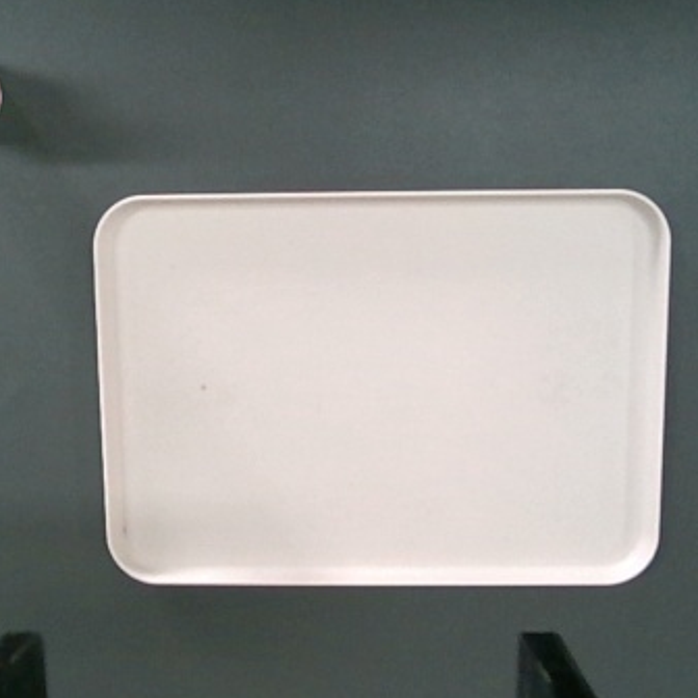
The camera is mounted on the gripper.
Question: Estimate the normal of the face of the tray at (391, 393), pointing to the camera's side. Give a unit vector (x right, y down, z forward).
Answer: x=0.01, y=0.08, z=-1.00

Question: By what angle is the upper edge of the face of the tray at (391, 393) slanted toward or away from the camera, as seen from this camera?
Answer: 8° toward the camera

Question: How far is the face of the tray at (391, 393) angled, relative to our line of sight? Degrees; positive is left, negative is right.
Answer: -4

